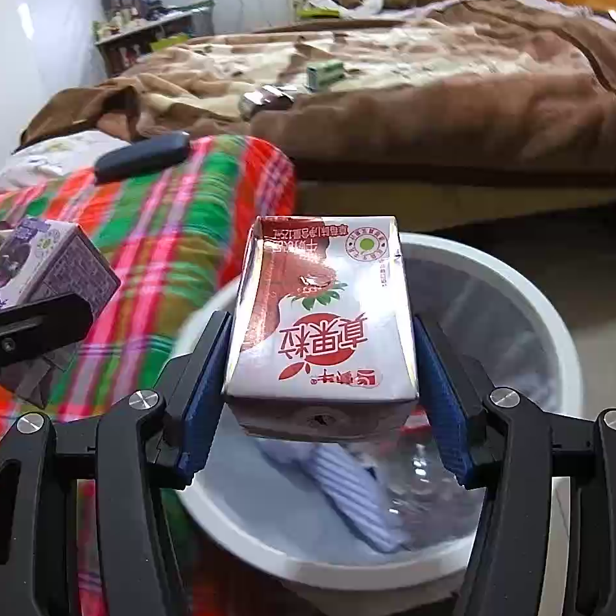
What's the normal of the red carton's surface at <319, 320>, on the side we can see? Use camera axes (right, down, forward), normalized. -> x=-0.07, y=-0.61, z=-0.79
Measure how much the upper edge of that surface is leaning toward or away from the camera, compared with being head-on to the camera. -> 36 degrees away
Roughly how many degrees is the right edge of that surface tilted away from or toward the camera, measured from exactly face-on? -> 4 degrees toward
